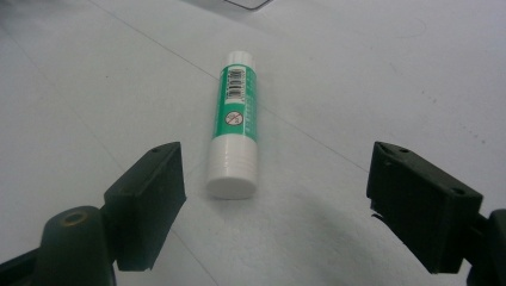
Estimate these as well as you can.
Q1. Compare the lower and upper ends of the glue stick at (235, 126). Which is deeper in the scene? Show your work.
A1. Ends: upper (240, 51); lower (231, 198)
Axis, lower to upper (right, down, forward): [0.01, -0.84, 0.55]
Result: upper

